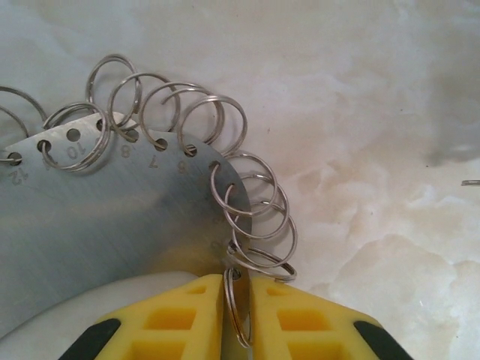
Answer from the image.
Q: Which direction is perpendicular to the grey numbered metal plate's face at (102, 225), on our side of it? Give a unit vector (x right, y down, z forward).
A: (0.13, 0.00, -0.99)
